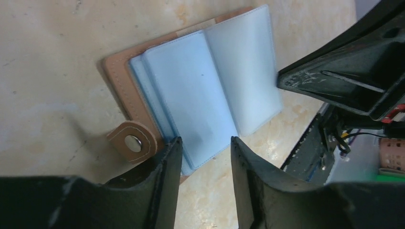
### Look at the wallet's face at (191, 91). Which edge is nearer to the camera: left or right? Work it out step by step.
Normal (right, down, forward): [0.53, 0.12, -0.84]
Result: left

